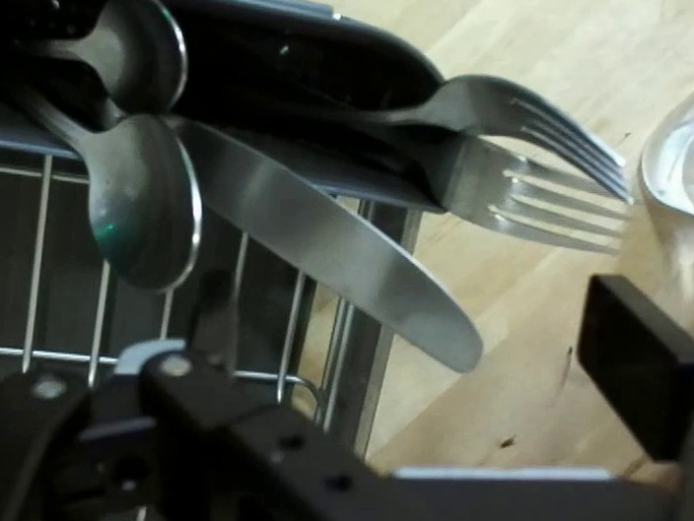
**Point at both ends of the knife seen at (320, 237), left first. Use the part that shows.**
(162, 122) and (483, 355)

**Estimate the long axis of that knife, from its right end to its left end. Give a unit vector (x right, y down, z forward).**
[-0.79, -0.58, 0.22]

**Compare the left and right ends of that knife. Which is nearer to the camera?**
the right end

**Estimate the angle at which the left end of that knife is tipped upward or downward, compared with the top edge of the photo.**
36 deg upward

